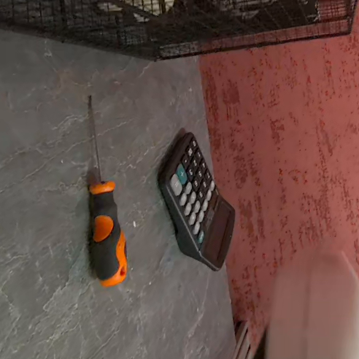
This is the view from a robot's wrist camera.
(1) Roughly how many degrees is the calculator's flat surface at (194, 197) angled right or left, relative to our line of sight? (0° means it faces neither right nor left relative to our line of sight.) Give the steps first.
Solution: Normal (right, down, forward): [0.86, -0.22, -0.46]
Result: right by 63 degrees
